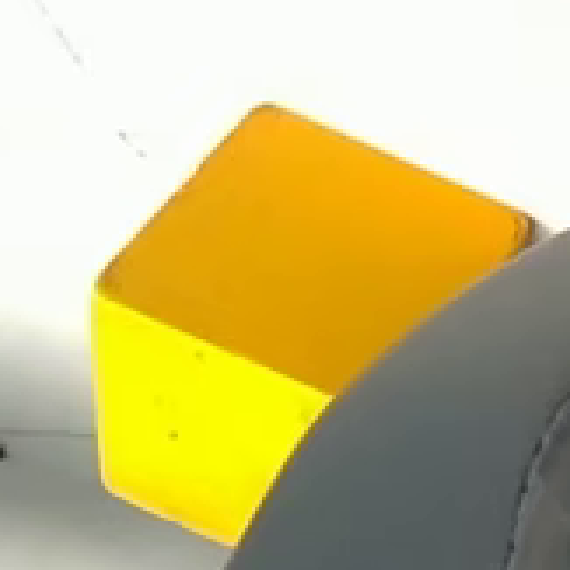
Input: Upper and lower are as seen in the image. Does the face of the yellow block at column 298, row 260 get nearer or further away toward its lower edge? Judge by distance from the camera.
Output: nearer
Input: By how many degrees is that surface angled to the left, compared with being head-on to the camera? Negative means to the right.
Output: 0
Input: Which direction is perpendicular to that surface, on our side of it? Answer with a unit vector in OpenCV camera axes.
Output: (-0.01, -0.63, -0.77)
